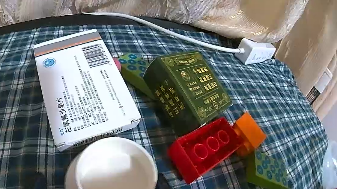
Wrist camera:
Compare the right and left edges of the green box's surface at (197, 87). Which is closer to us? the left edge
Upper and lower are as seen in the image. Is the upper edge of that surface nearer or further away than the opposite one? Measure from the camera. further away
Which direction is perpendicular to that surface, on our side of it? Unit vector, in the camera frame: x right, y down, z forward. (0.53, -0.49, -0.69)
